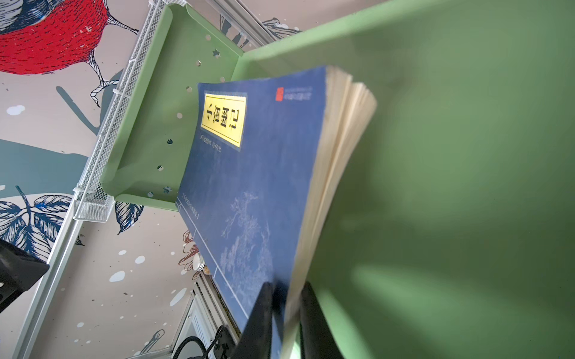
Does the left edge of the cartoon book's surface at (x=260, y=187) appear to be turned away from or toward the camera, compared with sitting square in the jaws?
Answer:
away
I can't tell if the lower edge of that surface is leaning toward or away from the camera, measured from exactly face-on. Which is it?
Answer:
toward
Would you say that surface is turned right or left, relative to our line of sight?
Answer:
left
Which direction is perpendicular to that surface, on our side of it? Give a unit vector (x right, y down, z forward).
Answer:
[-0.77, -0.12, -0.62]
